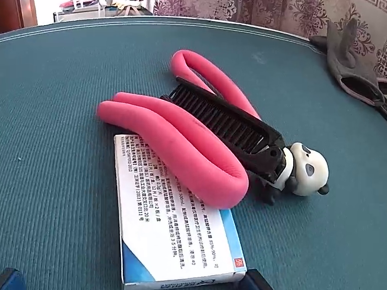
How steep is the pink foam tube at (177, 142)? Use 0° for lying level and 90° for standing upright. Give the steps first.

Ends: left (108, 91); right (244, 197)
Axis, right to left (right, down, forward): x=-0.69, y=-0.53, z=0.50
Up: x=0.18, y=-0.72, z=-0.67
Result: 5°

